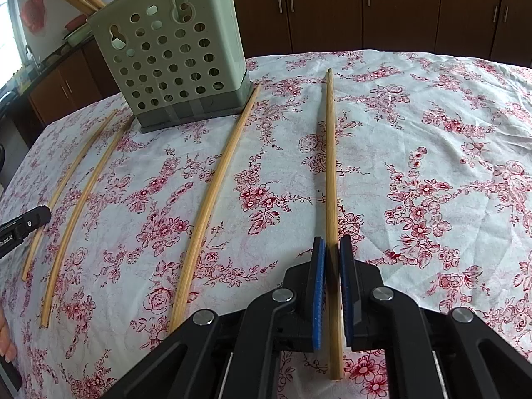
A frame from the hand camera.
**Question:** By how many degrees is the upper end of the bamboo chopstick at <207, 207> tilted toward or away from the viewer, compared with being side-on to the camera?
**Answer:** away from the viewer by 38°

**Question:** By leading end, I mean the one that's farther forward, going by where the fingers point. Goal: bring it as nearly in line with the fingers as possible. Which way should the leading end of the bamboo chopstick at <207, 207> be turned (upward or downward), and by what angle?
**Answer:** turn it downward by 35°

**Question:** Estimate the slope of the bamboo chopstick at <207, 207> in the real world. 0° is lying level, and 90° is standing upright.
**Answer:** 1°

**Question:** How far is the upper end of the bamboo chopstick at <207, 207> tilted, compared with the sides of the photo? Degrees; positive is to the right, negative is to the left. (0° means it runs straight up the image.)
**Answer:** 19

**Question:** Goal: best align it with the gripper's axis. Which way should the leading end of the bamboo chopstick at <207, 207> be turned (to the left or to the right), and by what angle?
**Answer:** turn it to the left by 2°

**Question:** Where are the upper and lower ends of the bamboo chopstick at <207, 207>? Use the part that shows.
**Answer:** <260, 84> and <174, 334>

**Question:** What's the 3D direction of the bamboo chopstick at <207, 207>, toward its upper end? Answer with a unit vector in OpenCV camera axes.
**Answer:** [0.19, -0.81, 0.56]

